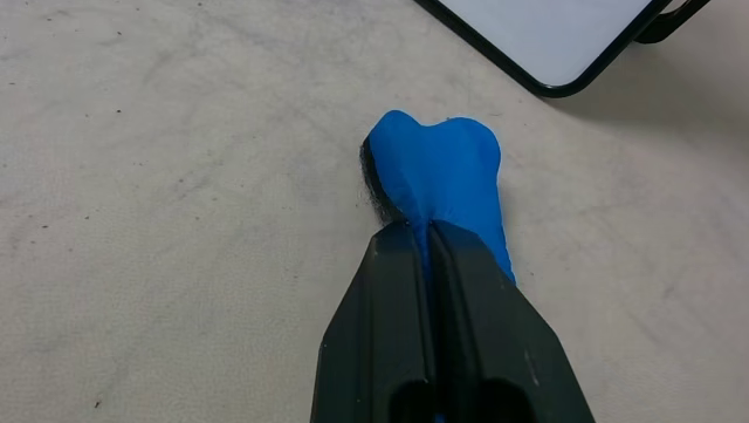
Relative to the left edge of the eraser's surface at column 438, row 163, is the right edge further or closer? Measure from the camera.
Further

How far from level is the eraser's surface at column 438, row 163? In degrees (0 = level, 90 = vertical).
9 degrees

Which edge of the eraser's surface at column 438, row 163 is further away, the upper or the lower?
Upper

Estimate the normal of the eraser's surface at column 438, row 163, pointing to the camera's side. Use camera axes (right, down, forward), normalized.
[0.22, -0.60, -0.77]

